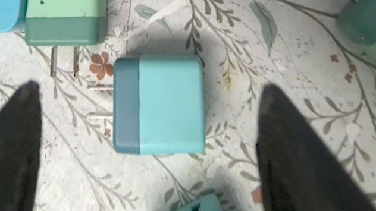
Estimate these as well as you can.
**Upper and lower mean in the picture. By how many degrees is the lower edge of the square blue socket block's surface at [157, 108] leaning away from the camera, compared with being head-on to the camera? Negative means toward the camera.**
9

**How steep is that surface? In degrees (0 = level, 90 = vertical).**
2°

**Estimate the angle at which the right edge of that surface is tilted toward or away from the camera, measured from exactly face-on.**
4° toward the camera

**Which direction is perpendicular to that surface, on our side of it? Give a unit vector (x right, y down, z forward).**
[-0.01, 0.16, -0.99]

